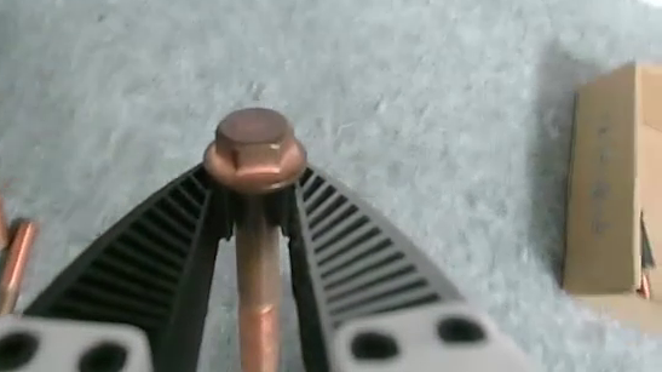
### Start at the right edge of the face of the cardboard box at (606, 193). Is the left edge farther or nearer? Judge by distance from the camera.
Farther

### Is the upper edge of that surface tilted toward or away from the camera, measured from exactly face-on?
Away

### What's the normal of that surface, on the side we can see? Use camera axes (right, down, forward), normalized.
[-0.88, -0.38, -0.30]

